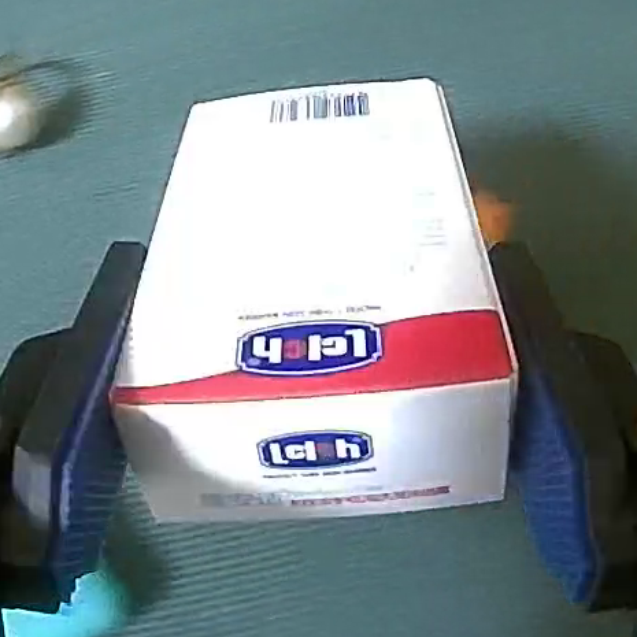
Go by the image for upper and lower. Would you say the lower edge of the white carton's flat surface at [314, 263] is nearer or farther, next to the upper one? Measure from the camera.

Nearer.

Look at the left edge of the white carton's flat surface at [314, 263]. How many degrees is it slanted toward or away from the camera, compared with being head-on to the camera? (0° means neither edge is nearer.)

5 deg away.

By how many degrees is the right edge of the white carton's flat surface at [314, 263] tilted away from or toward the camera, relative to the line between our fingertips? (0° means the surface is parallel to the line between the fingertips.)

4 deg toward.

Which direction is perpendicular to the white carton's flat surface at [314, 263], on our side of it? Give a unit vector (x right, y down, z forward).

x=-0.05, y=-0.73, z=-0.68

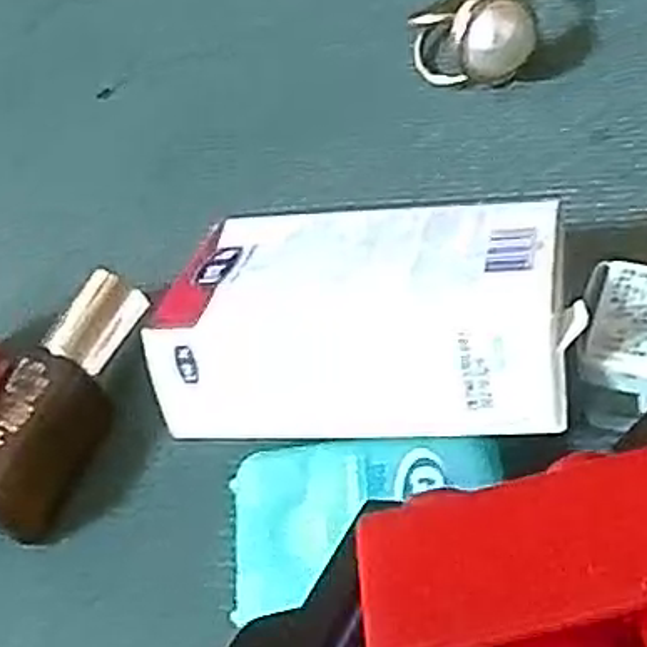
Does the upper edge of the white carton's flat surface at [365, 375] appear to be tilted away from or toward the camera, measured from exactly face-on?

Toward.

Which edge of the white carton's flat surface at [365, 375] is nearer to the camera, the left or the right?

Right.

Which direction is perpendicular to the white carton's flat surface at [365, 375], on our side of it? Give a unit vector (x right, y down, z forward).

x=-0.24, y=0.47, z=-0.85

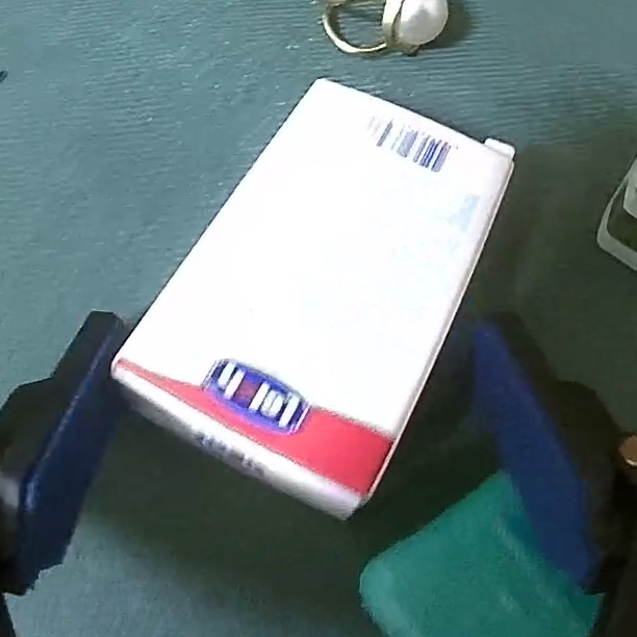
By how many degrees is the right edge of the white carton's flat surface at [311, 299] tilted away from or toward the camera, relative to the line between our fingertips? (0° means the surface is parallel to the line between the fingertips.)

1 deg away.

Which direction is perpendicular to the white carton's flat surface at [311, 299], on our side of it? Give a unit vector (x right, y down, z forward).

x=0.07, y=-0.39, z=-0.92

